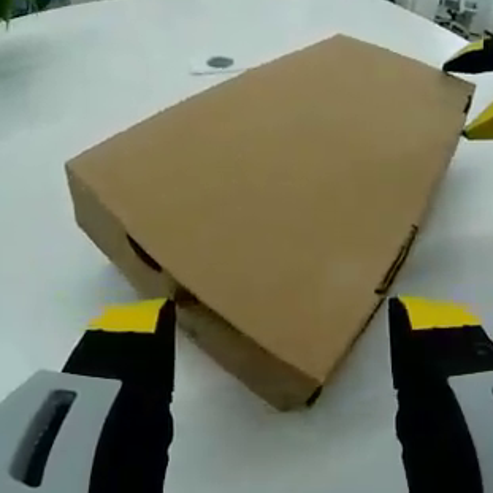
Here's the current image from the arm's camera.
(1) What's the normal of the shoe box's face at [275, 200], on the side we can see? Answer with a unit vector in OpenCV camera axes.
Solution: (0.05, -0.59, -0.81)
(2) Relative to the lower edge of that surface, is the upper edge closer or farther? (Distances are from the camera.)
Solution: farther
